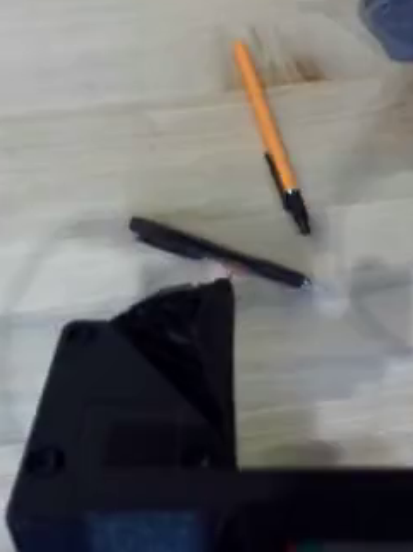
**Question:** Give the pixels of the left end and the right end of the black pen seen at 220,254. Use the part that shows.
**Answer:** 128,226 and 311,282

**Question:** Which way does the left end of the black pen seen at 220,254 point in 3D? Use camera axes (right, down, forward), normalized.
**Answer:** x=-0.96, y=-0.29, z=-0.06

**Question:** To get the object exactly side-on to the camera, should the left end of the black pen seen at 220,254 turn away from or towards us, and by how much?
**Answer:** turn it away from us by 4°

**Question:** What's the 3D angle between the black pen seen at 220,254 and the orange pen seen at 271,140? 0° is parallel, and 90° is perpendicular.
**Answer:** 54°

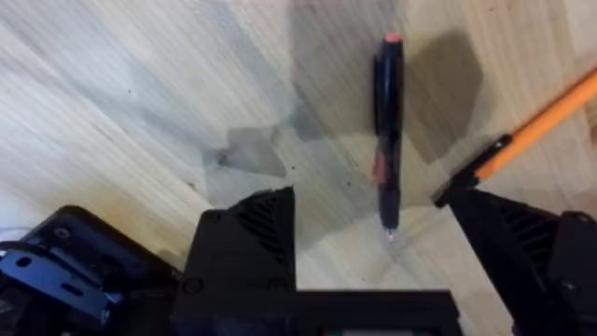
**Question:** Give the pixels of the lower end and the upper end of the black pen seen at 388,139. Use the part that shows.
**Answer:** 388,241 and 388,33

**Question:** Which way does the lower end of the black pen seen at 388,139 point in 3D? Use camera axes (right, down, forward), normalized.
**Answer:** x=0.15, y=0.80, z=0.58

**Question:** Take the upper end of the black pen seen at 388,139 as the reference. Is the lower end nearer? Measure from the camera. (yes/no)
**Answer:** no

